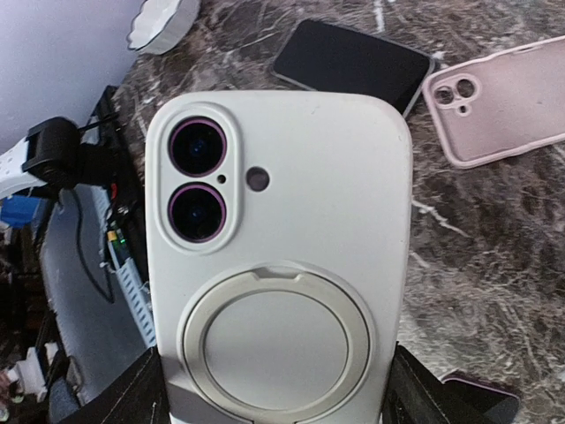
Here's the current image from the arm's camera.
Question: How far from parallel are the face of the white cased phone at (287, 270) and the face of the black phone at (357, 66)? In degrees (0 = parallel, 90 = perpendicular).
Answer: 34 deg

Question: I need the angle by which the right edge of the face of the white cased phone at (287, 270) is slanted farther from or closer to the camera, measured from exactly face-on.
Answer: 2 deg farther

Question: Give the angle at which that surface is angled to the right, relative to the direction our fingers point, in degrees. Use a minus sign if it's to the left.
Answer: 0

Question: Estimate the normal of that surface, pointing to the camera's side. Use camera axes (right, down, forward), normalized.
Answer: x=0.02, y=0.06, z=-1.00

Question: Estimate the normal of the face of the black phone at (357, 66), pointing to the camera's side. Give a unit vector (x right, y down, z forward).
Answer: x=-0.53, y=-0.09, z=-0.84

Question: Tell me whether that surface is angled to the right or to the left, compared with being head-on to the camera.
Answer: Left

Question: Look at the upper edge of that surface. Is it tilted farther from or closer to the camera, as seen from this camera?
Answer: Farther

